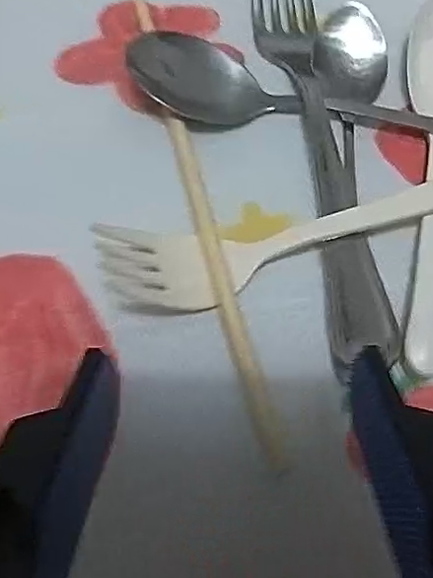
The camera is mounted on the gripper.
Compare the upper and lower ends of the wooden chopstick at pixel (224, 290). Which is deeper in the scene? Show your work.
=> Ends: upper (171, 108); lower (279, 471)
Axis, lower to upper (right, down, forward): x=-0.25, y=-0.86, z=0.44
Result: upper
